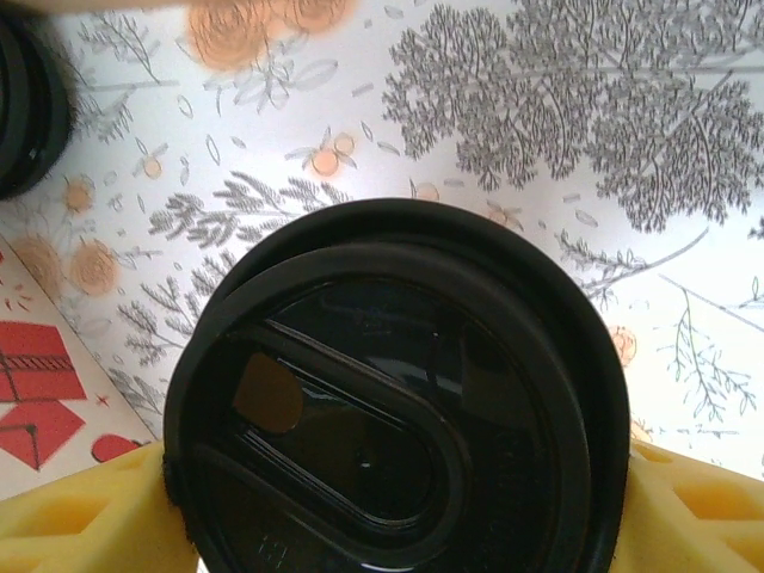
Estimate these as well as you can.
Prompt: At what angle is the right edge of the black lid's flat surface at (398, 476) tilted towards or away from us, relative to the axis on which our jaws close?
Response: Towards by 18 degrees.

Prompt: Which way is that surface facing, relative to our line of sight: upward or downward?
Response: Down.

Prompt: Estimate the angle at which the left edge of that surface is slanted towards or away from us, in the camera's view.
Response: Away by 18 degrees.

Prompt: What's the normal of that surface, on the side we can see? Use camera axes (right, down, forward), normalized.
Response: [-0.31, 0.09, -0.95]

